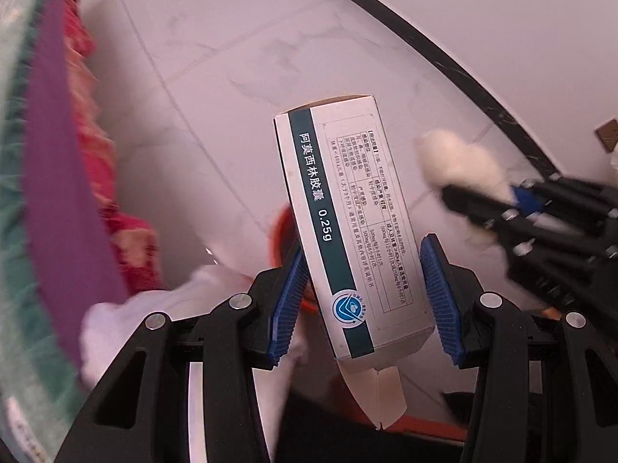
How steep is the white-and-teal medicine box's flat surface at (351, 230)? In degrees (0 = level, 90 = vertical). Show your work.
Normal (right, down, forward): [-0.04, -0.03, -1.00]
Up: [0.03, -0.20, -0.98]
Result: 11 degrees
